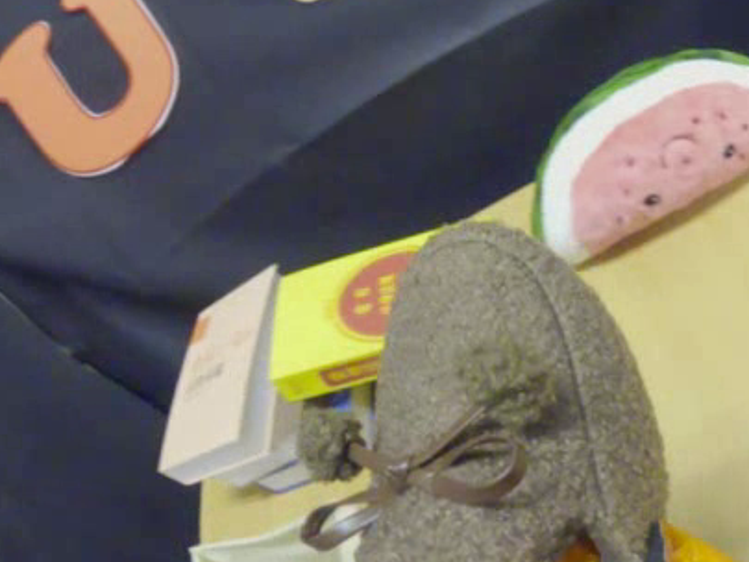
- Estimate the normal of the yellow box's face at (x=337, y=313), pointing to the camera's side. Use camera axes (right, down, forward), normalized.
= (-0.35, -0.70, -0.62)
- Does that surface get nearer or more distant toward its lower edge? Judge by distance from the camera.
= Nearer
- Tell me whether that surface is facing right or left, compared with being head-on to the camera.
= Left
